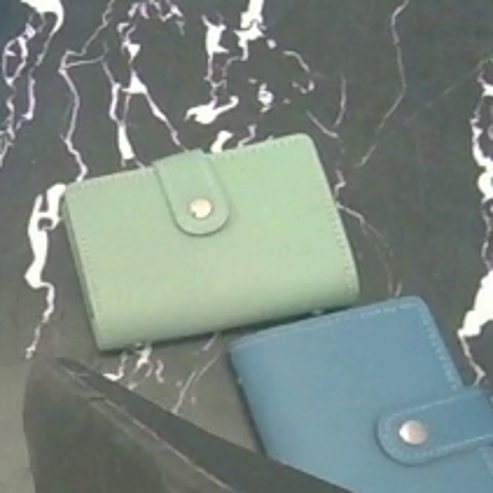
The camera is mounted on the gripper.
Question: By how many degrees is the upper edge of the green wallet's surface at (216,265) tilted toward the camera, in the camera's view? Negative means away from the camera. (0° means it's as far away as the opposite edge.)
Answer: -17

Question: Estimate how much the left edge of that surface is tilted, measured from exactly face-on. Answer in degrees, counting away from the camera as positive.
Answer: -6

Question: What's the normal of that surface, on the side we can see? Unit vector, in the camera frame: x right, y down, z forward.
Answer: (0.13, -0.31, -0.94)

